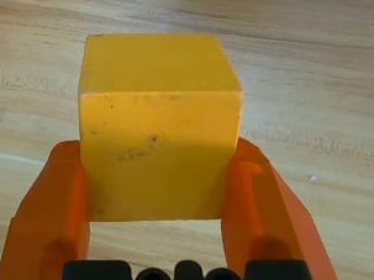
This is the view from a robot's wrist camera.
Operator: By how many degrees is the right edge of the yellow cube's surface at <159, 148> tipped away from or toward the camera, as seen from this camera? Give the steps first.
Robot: Normal (right, down, forward): [0.11, 0.54, -0.83]
Result: Away by 4°.
